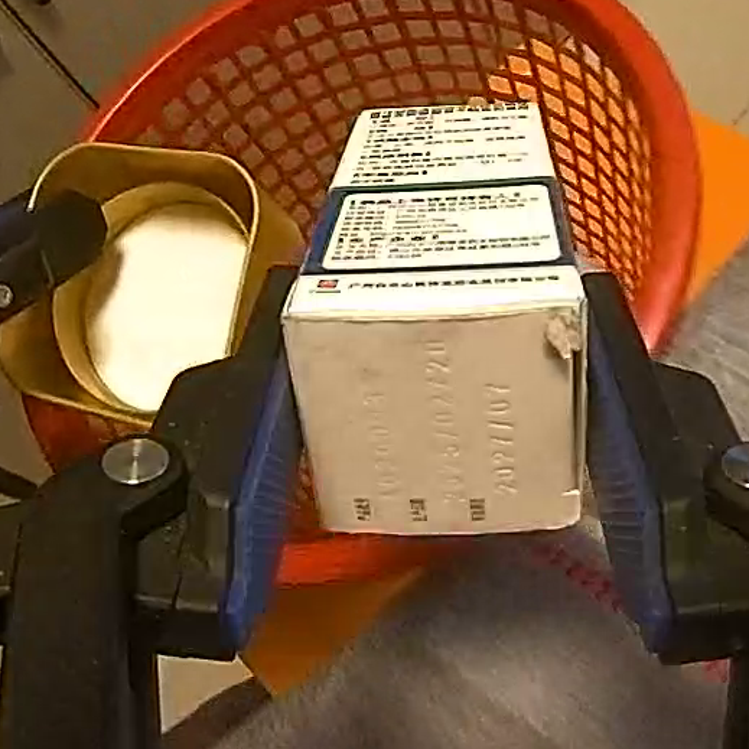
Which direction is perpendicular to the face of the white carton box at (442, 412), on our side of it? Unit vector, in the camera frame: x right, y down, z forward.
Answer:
x=-0.12, y=0.52, z=-0.84
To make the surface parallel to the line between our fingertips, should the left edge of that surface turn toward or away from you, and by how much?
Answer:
turn it 3° toward me
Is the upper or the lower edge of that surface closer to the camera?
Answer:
upper
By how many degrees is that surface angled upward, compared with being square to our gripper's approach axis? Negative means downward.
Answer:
3
